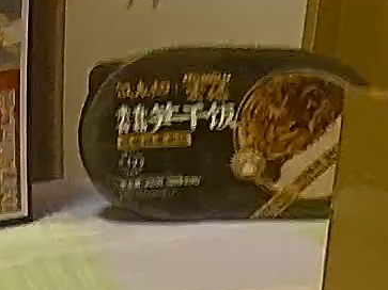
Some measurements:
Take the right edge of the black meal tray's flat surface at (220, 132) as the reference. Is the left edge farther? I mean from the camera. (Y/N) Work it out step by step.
Normal (right, down, forward): (0.19, -0.06, -0.98)
Result: N
